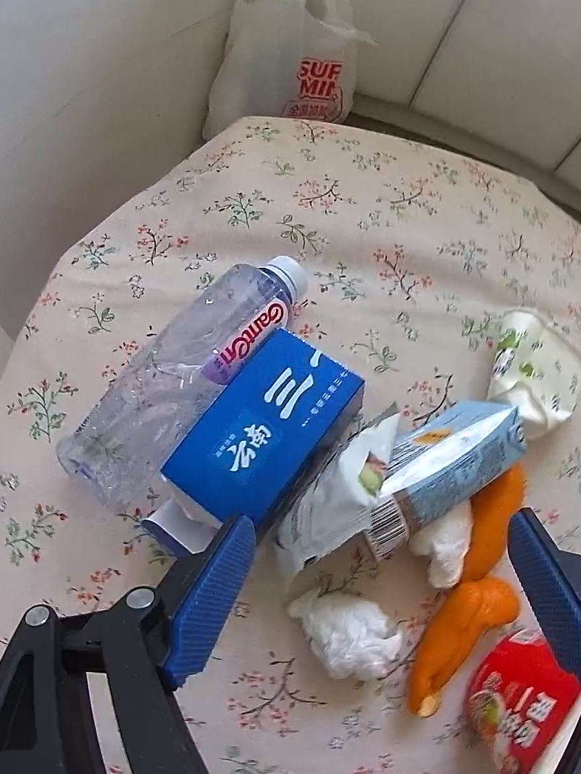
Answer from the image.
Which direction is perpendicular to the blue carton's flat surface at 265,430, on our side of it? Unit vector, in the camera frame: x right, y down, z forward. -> (0.07, -0.39, -0.92)
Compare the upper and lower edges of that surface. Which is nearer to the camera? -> the lower edge
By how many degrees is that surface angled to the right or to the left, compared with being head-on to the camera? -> 1 deg to the right
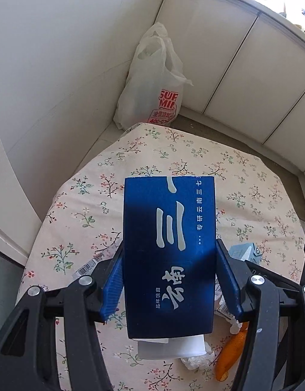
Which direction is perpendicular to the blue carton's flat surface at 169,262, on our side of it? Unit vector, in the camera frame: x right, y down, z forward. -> (-0.04, -0.23, -0.97)
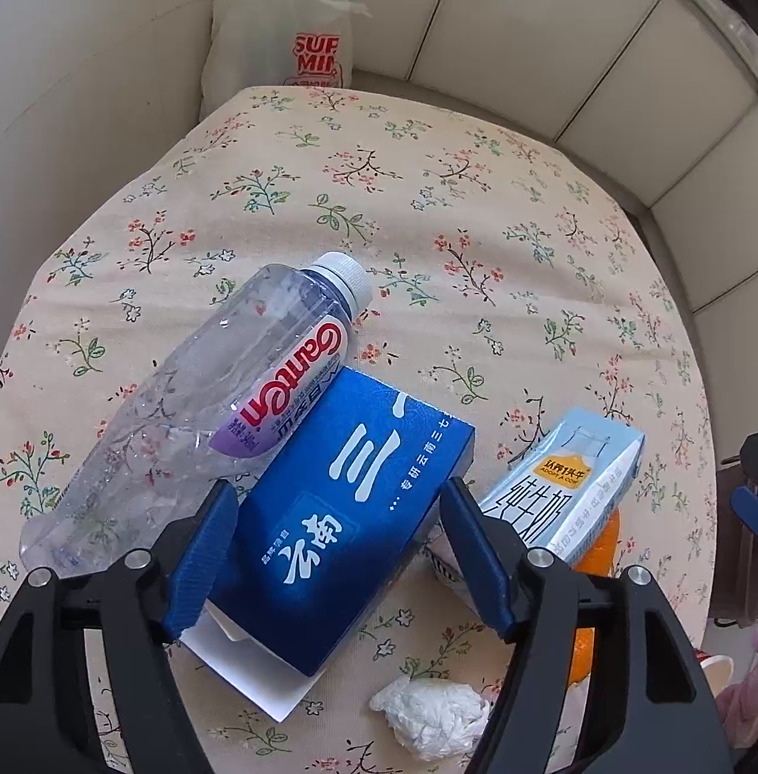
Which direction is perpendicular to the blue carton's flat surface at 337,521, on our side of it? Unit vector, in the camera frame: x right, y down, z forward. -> (0.04, -0.42, -0.91)
